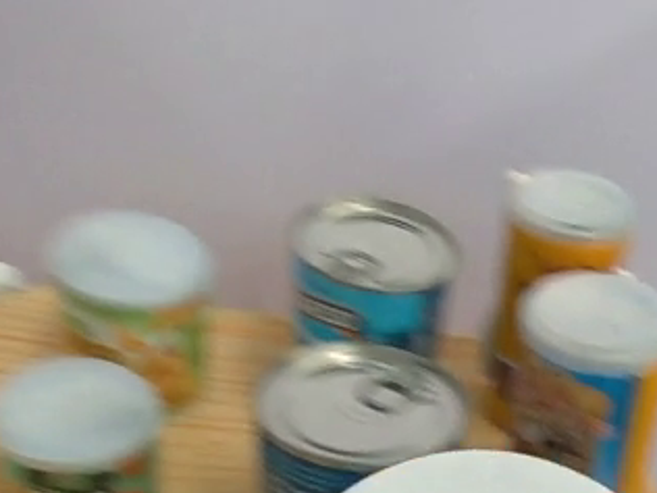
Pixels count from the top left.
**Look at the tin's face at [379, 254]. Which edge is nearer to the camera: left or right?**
The left edge

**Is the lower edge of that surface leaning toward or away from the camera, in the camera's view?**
Toward the camera

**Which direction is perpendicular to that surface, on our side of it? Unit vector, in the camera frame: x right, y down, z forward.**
x=0.08, y=-0.83, z=-0.56

